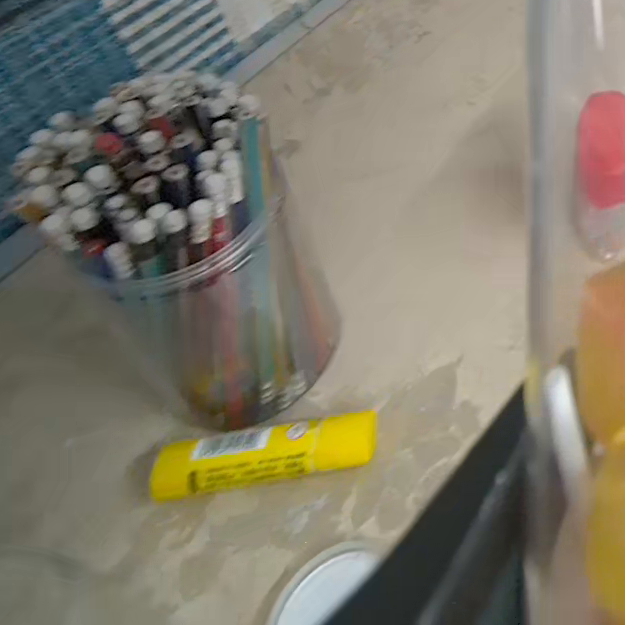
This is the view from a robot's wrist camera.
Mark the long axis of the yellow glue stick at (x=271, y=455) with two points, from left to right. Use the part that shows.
(x=149, y=478) and (x=376, y=436)

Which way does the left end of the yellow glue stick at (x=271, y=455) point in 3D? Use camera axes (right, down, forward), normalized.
x=-0.96, y=0.02, z=0.27

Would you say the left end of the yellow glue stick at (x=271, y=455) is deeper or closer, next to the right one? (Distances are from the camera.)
Deeper.

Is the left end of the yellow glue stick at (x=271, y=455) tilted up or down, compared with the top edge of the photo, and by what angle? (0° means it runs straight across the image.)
Down by 10°.

